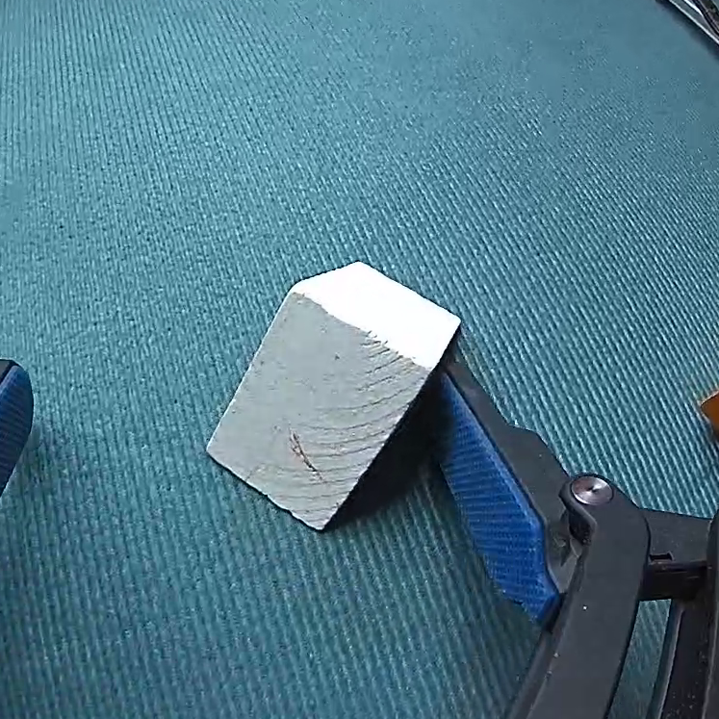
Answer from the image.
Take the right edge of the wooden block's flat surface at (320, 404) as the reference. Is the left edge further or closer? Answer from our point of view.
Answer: further
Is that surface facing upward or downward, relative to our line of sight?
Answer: down
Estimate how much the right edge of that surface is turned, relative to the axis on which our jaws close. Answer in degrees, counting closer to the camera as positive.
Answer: 29
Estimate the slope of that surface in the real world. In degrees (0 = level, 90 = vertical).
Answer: 44 deg
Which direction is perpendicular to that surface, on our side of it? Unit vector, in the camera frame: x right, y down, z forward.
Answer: [-0.26, 0.24, -0.94]
